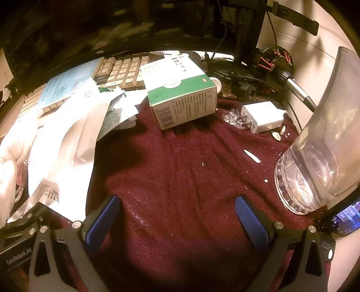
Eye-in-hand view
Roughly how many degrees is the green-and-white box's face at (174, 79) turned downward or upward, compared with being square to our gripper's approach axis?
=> 41 deg up.
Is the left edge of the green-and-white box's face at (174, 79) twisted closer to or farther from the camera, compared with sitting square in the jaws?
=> Farther.
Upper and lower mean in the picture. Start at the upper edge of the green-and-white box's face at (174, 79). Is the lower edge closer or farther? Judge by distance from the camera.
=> Closer.
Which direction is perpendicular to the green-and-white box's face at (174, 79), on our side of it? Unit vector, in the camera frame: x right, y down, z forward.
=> x=-0.15, y=-0.48, z=-0.86
